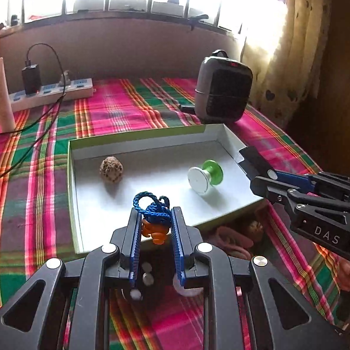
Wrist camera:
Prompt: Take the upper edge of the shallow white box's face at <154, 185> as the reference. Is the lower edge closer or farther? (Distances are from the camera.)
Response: Closer

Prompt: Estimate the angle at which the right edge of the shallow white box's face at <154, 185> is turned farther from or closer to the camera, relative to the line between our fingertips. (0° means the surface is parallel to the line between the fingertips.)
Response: Farther from the camera by 6°

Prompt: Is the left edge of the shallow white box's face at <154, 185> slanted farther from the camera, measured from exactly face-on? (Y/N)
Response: N

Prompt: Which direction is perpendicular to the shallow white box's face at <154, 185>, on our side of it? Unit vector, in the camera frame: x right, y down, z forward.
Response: x=0.20, y=-0.67, z=-0.72

